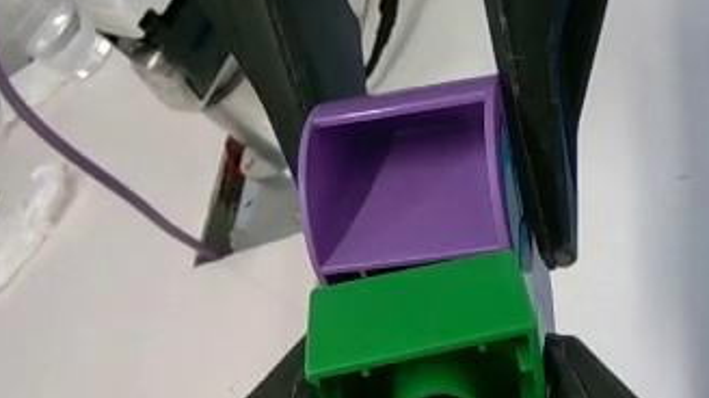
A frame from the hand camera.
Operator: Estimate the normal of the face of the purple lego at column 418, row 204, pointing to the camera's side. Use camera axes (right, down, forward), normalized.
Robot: [-0.34, -0.61, -0.72]
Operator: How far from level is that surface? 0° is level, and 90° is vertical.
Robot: 19 degrees
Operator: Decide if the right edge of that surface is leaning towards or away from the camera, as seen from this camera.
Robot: towards
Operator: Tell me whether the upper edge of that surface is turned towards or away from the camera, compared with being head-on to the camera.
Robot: away
